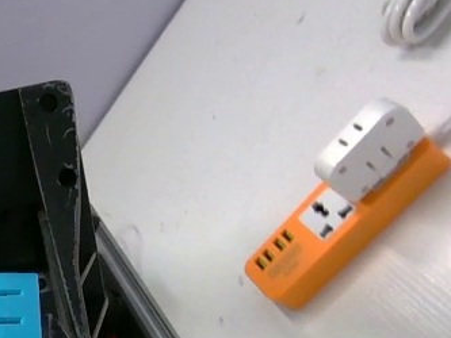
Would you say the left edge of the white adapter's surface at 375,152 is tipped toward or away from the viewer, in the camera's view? Toward the viewer
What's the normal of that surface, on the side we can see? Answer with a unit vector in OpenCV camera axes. [0.53, 0.49, -0.69]
